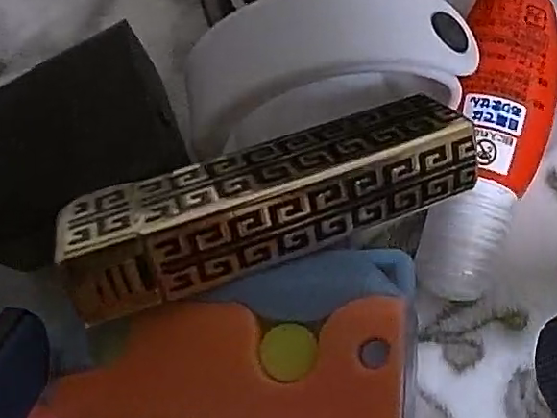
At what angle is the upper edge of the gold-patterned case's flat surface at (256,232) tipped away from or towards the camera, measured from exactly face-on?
27° towards the camera.
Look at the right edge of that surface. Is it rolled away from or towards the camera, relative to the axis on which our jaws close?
Away from the camera.
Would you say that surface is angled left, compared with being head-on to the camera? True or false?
False.
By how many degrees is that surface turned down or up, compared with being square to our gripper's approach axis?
4° down.
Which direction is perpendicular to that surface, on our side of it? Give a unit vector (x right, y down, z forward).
[0.29, 0.41, -0.87]
